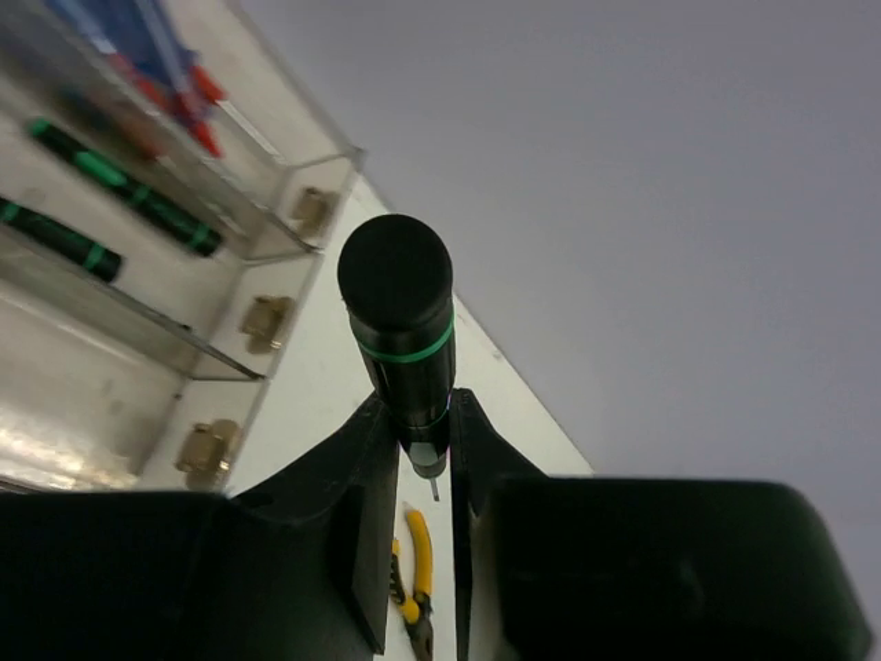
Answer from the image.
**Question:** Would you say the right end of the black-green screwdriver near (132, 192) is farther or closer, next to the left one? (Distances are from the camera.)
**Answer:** farther

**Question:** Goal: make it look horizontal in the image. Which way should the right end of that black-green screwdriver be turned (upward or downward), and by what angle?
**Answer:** turn it up by 36 deg

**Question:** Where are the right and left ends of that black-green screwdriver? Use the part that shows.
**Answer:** (214, 252) and (31, 120)

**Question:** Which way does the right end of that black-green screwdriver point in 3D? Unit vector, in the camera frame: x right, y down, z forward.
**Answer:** [0.54, 0.50, 0.68]

